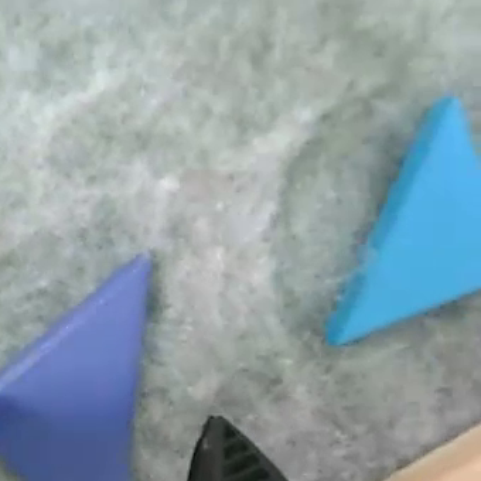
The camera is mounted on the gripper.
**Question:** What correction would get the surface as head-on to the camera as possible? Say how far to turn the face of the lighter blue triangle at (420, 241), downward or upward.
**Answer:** turn it up by 7°

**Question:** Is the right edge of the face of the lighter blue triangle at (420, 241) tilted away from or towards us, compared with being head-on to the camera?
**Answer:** away

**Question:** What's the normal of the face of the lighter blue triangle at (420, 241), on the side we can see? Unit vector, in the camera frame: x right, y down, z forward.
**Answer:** [0.26, 0.09, -0.96]

